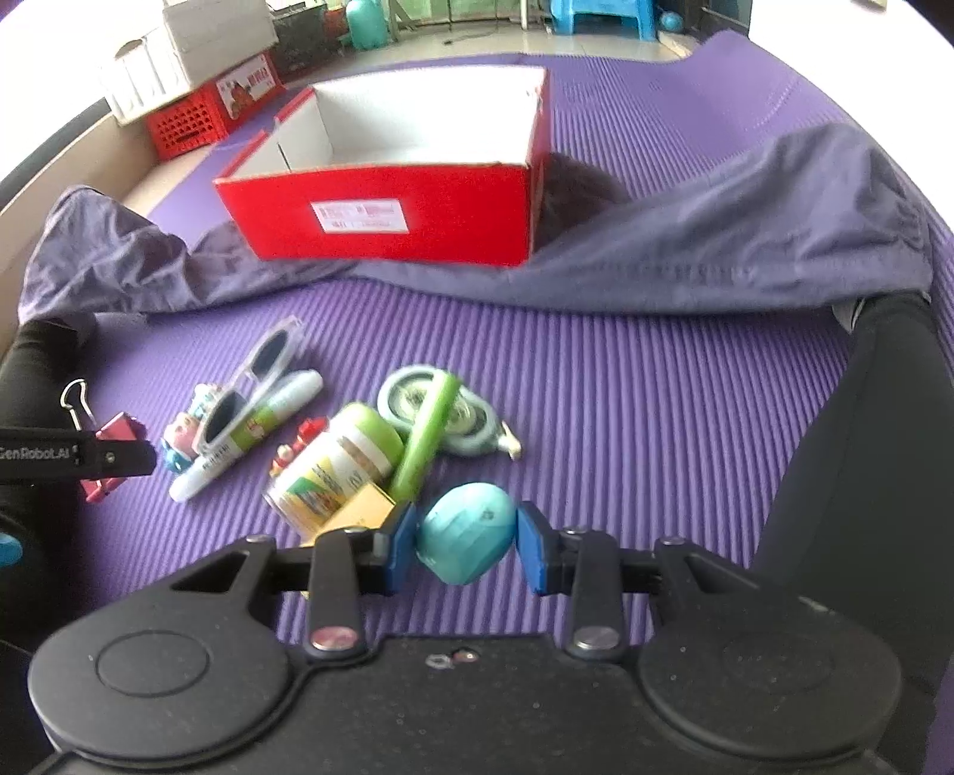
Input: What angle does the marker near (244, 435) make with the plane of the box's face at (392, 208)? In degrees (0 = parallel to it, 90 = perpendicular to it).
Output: 58°
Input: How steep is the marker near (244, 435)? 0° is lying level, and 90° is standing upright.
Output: 1°
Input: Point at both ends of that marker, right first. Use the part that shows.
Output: (317, 371) and (174, 502)
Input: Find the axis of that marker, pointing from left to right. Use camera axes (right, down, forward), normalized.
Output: [0.69, -0.63, 0.35]
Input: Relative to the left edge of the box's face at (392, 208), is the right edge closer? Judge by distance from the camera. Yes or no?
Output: yes
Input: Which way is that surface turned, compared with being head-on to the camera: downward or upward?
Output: down
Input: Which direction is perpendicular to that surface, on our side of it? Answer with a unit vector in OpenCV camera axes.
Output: [-0.20, 0.87, -0.44]
